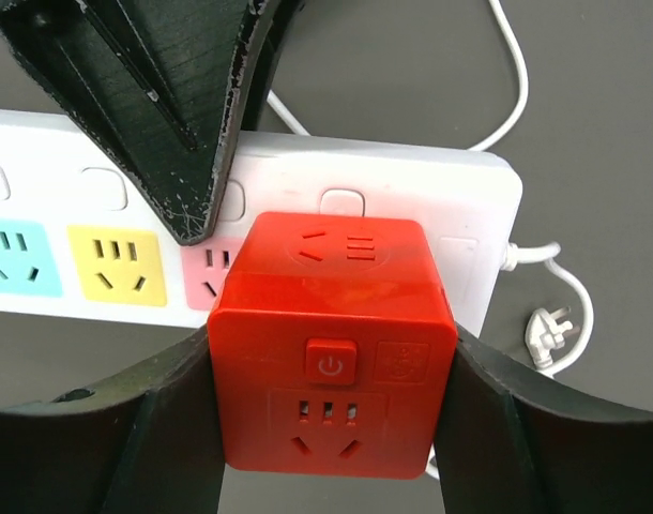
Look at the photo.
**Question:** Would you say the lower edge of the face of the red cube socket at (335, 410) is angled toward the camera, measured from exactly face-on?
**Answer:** nope

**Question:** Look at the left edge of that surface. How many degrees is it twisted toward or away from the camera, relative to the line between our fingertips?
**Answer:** away by 1°

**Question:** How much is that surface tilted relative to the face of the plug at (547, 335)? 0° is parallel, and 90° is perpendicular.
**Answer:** 38°

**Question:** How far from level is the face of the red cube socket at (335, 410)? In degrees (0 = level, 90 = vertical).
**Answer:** 34°

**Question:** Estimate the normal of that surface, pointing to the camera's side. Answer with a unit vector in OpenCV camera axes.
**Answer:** x=-0.04, y=0.42, z=-0.91

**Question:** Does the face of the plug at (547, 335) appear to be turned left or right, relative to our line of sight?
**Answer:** right

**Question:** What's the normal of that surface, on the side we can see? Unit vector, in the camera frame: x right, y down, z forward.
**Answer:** x=0.32, y=-0.13, z=-0.94

